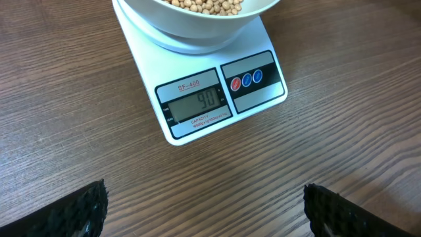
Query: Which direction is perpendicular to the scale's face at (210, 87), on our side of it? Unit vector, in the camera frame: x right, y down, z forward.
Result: [0.30, -0.04, -0.95]
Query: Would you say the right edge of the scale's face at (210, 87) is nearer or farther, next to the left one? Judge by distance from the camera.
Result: farther
